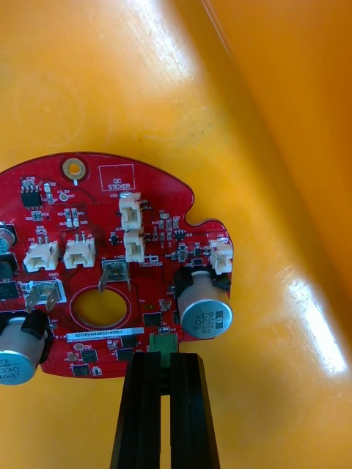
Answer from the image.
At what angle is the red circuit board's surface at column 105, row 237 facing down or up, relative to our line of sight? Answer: 24° down
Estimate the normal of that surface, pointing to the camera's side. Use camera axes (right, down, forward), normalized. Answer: [0.10, 0.39, -0.92]
